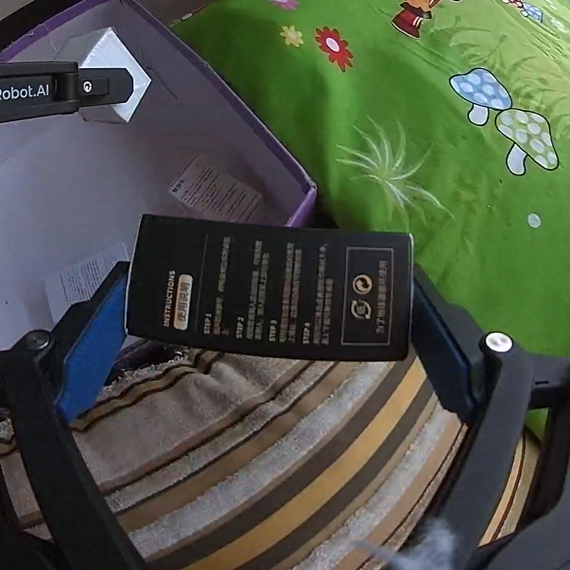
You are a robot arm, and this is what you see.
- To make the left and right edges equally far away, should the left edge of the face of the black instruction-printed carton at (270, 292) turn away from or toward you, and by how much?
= turn it toward me by 4 degrees
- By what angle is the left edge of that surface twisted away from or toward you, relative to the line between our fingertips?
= away from me by 4 degrees
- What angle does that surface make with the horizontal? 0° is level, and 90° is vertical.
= 7 degrees
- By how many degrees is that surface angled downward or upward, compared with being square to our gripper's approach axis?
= upward by 39 degrees
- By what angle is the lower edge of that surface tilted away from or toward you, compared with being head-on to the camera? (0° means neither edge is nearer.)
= toward me by 4 degrees
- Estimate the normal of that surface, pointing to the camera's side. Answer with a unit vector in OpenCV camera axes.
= x=-0.03, y=-0.09, z=-1.00
